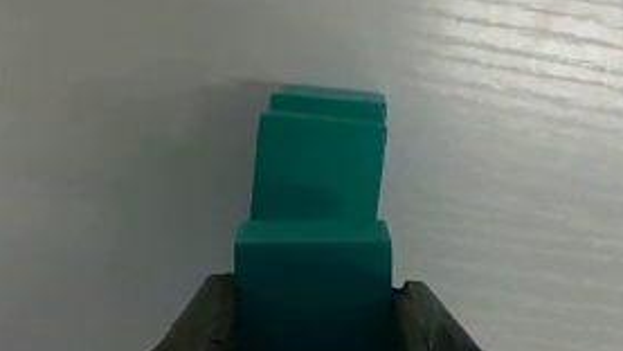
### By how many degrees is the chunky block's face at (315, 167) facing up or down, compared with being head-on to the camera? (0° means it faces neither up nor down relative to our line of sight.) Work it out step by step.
Normal (right, down, forward): [-0.06, 0.14, -0.99]
Result: 8° down

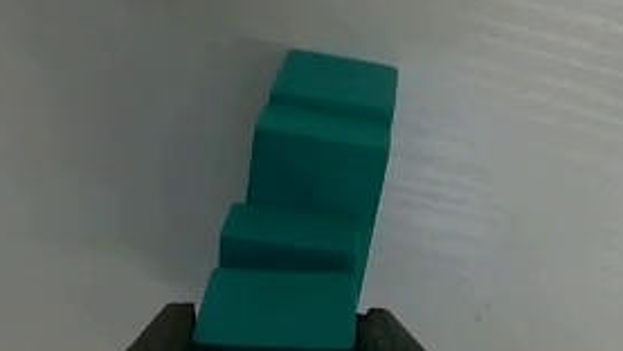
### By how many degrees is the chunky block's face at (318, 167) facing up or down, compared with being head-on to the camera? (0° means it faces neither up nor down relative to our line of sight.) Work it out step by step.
Normal (right, down, forward): [-0.12, 0.40, -0.91]
Result: 23° down

